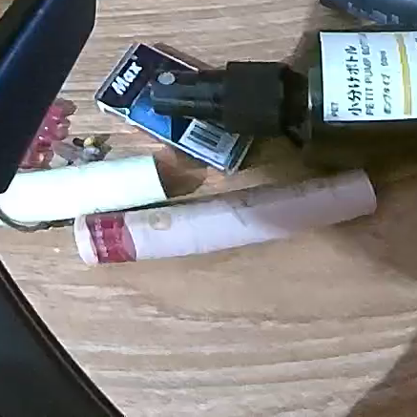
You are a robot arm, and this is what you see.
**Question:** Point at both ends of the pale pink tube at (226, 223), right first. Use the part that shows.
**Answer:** (372, 186) and (77, 243)

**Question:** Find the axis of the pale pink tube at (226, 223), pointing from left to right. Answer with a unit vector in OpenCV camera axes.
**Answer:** [0.97, -0.23, -0.04]

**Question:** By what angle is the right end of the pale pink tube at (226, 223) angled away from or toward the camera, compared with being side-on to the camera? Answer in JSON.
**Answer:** {"direction": "toward", "degrees": 1}

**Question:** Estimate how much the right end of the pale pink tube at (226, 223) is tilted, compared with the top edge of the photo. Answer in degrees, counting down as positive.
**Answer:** -11

